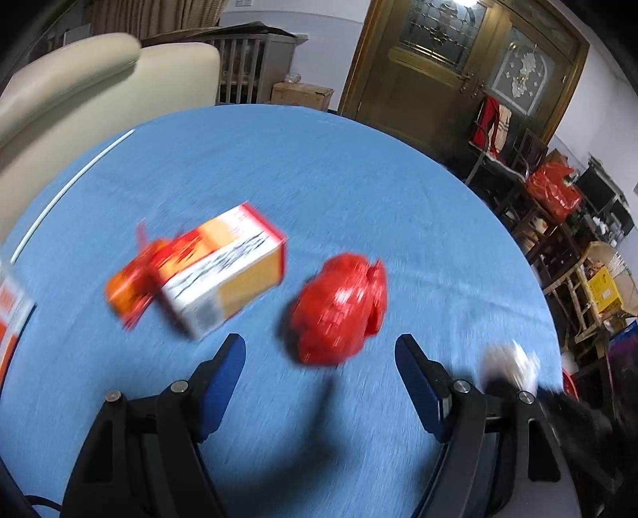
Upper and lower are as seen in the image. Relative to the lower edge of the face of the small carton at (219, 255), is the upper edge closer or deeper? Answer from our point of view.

deeper

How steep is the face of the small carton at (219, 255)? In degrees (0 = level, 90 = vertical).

4 degrees

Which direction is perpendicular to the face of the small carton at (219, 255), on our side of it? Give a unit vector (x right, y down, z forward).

[0.26, -0.58, -0.78]

